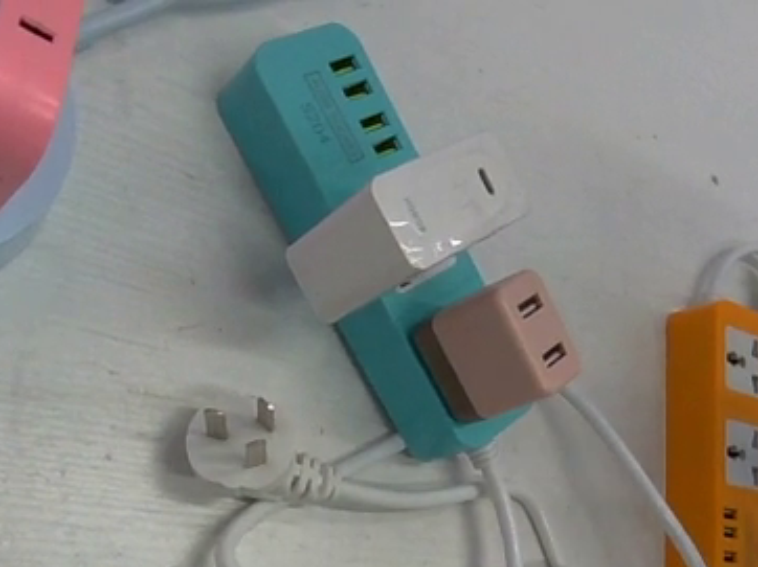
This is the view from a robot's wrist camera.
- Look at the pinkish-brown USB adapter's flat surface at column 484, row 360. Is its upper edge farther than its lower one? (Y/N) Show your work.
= Normal (right, down, forward): [-0.67, 0.30, -0.68]
Result: N
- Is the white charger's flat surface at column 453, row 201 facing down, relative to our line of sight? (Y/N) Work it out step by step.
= Normal (right, down, forward): [0.52, -0.32, -0.79]
Result: N
